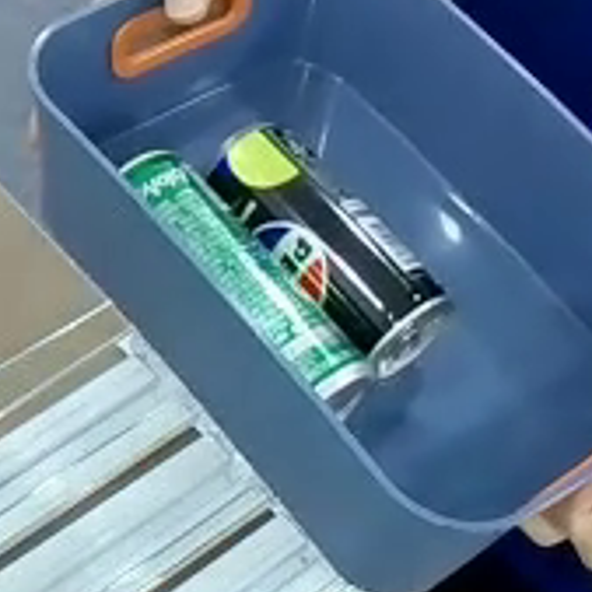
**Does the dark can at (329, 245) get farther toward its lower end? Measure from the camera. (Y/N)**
N

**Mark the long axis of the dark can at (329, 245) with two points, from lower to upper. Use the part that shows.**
(426, 347) and (228, 145)

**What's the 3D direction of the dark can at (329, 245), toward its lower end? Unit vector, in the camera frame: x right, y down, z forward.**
[0.67, 0.70, -0.24]

